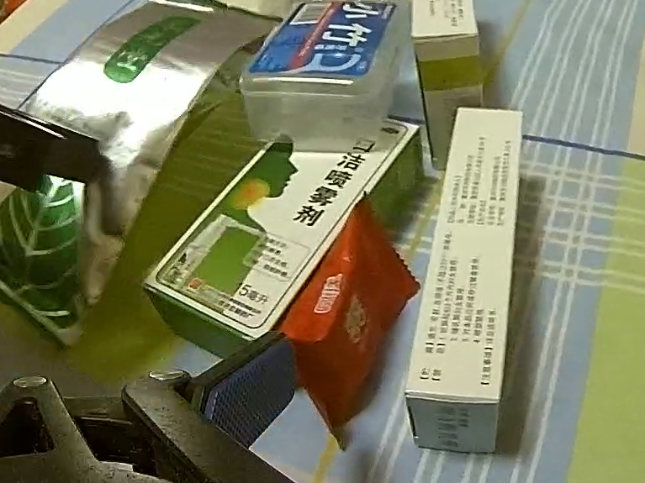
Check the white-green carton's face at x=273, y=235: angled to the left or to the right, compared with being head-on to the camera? left
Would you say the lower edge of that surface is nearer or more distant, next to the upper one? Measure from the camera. nearer
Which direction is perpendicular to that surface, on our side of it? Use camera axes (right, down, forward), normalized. [-0.18, -0.65, -0.74]
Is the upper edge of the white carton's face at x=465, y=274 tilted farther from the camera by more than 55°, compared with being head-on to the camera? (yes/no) no
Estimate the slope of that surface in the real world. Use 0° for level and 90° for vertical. 2°
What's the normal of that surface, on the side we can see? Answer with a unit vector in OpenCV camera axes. [-0.20, -0.64, -0.74]
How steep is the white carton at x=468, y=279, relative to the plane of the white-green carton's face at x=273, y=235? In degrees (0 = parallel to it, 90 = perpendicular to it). 1°
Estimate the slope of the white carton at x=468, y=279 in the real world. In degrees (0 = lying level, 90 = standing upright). 1°
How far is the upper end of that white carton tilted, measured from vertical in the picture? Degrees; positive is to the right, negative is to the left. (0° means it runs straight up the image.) 6
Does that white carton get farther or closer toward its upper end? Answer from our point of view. farther
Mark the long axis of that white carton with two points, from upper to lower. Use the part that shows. x=488, y=108 and x=449, y=450
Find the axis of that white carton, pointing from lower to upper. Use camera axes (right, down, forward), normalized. [0.24, -0.77, 0.59]
